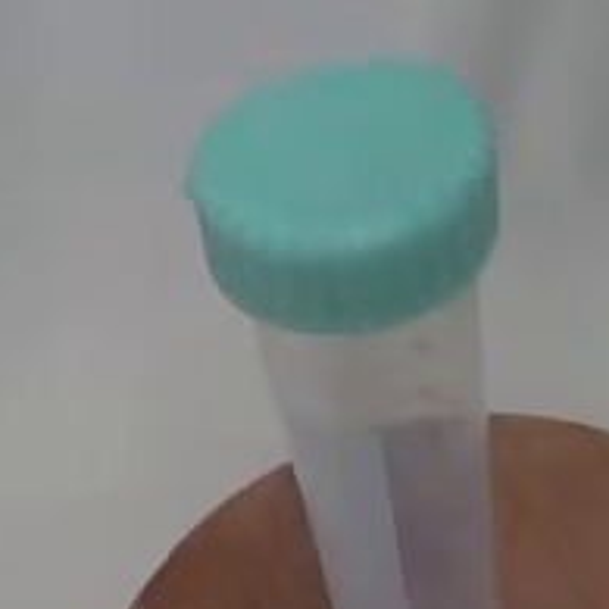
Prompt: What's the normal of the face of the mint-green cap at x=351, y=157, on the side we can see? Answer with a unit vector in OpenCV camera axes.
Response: x=-0.16, y=-0.74, z=-0.65

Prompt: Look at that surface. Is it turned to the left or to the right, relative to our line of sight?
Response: Left

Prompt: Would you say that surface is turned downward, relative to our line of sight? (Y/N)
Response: N

